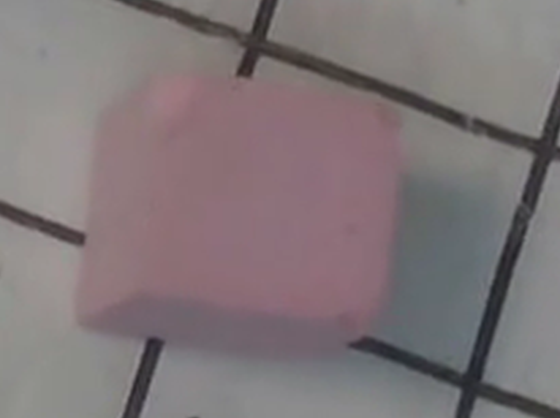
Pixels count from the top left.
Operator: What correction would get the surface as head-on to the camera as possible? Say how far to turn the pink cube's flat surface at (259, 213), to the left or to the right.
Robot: turn it left by 18°
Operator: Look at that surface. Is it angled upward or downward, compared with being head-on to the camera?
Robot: up
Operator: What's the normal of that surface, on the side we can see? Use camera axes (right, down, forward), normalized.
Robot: x=0.32, y=-0.18, z=-0.93
